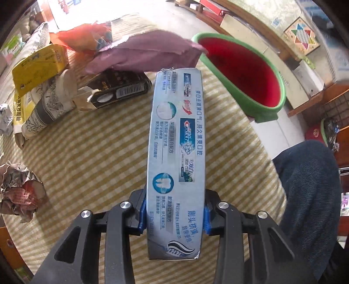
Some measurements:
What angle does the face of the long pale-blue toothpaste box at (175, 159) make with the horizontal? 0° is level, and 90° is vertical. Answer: 6°
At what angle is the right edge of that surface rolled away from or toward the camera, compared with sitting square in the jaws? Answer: 1° away from the camera
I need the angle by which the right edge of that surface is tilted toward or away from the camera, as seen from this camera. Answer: 2° away from the camera
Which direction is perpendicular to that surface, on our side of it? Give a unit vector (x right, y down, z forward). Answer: (0.02, -0.23, -0.97)
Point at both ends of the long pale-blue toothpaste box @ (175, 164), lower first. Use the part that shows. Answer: (173, 261) and (177, 67)
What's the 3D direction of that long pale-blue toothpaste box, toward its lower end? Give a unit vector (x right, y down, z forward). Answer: (-0.02, 0.97, -0.23)
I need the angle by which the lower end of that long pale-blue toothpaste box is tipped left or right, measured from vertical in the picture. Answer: 1° left
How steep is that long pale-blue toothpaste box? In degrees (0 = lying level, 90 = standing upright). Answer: 1°
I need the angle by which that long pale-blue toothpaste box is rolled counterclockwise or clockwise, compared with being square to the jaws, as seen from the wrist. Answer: 1° clockwise
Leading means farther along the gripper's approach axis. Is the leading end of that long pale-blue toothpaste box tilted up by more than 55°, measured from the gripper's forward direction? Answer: yes
